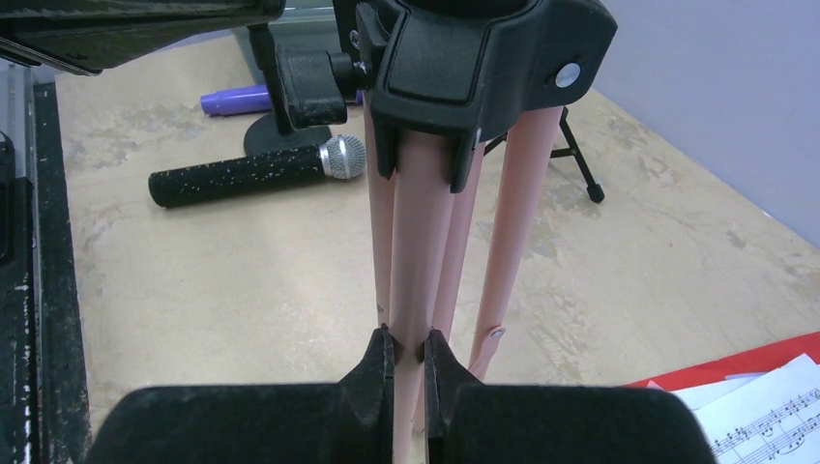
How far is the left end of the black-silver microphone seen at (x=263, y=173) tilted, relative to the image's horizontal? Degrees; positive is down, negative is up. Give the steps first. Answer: Ends: left (x=150, y=193); right (x=361, y=156)
Result: 10
